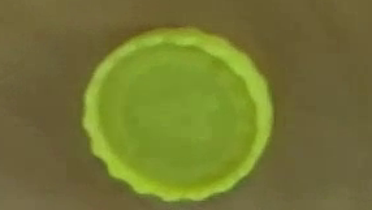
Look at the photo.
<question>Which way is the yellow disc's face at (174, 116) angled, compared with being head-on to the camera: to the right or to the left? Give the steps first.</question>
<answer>Normal (right, down, forward): [-0.23, 0.33, -0.92]
Result: left</answer>
